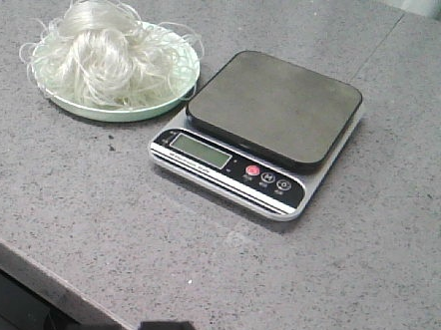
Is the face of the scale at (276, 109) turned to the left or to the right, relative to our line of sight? Right.
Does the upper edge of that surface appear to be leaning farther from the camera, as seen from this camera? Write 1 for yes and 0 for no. 1
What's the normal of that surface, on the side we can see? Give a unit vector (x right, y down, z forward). [0.18, -0.72, -0.67]
